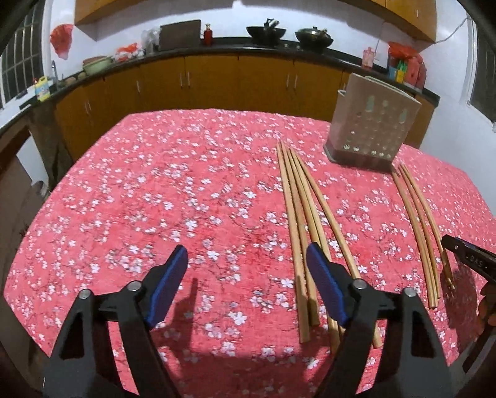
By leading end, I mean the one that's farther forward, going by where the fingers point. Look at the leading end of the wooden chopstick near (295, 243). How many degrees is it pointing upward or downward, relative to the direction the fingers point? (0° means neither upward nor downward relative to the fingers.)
30 deg upward
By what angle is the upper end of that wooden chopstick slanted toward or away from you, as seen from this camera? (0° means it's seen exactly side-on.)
40 deg away from me
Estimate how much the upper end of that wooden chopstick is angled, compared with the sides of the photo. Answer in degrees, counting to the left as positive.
8
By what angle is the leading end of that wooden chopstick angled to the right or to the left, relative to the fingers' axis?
2 deg to the right
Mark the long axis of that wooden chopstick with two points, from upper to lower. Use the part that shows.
(278, 144) and (304, 342)
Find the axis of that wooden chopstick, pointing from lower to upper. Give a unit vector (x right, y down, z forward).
x=0.02, y=-0.72, z=0.69
